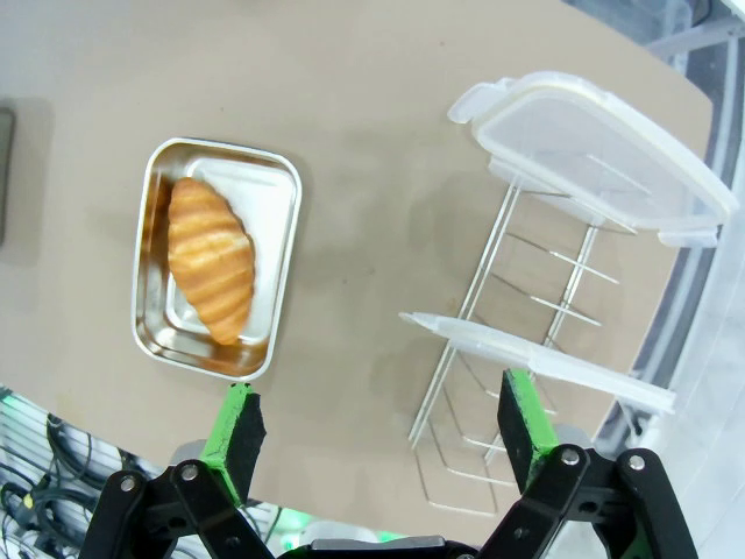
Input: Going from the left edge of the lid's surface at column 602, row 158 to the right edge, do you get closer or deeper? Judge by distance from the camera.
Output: closer
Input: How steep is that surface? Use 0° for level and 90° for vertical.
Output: 82°
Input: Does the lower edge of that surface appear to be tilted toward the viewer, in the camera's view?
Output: no
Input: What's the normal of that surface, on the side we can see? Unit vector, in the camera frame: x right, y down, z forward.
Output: (-0.37, 0.93, 0.07)
